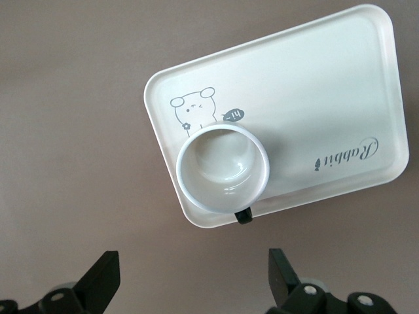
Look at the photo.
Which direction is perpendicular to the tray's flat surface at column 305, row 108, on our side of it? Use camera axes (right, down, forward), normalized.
[-0.06, 0.23, -0.97]
